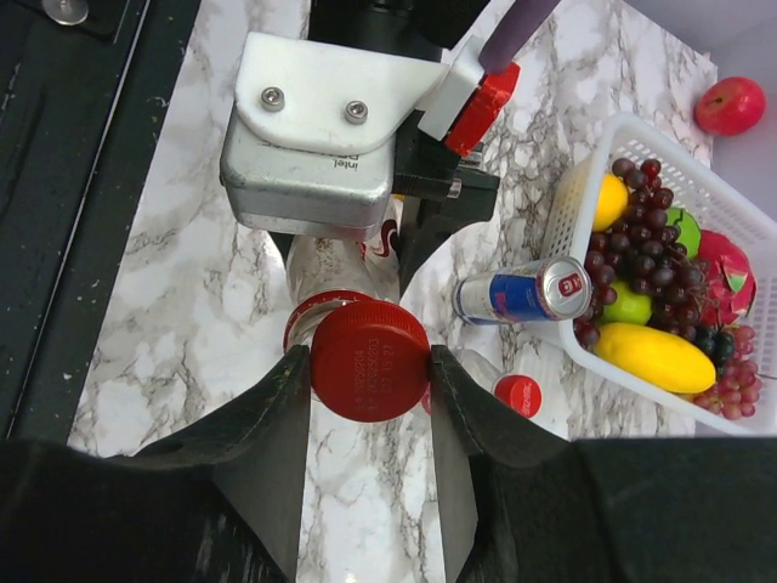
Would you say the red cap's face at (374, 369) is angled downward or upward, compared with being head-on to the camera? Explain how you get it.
Normal (right, down, forward): x=0.09, y=0.43, z=-0.90
Result: downward
